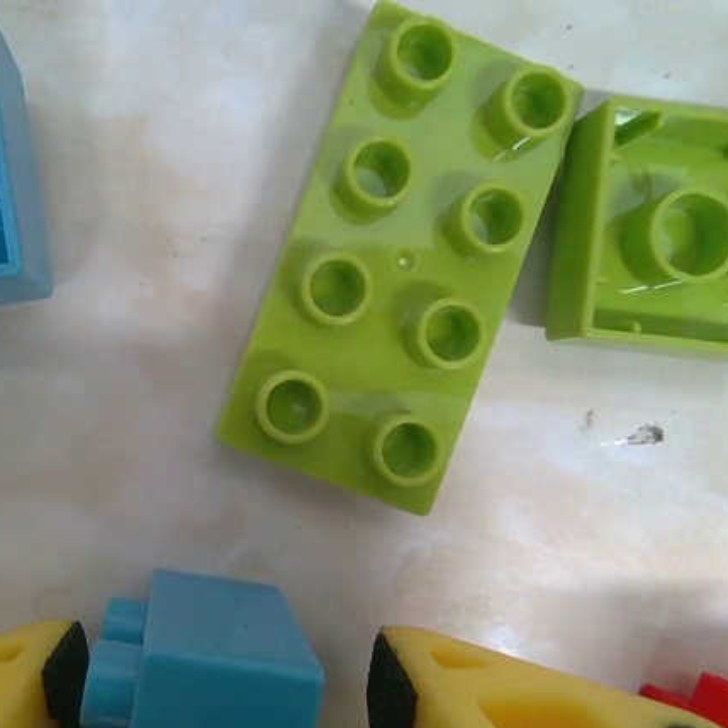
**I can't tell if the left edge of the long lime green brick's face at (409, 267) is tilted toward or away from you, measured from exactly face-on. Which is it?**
Toward.

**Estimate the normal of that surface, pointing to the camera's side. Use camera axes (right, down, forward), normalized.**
(0.22, -0.06, -0.97)

